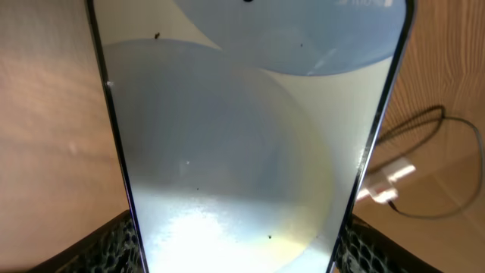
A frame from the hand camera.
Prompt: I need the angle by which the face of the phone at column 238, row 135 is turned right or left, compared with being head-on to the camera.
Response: 3° left

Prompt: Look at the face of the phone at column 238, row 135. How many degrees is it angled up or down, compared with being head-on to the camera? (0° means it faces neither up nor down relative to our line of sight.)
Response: 25° down

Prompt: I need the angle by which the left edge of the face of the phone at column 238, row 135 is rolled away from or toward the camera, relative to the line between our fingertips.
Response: 2° away from the camera

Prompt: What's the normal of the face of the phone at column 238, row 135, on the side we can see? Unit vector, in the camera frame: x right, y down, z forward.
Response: [-0.04, 0.42, -0.91]

